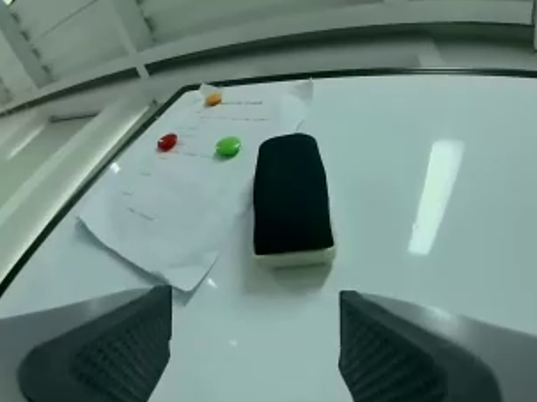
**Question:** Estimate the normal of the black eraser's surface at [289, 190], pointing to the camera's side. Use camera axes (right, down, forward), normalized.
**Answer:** (-0.29, -0.57, -0.77)

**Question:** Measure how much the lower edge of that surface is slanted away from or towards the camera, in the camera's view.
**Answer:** 38° towards the camera

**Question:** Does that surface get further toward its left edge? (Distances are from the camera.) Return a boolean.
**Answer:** True

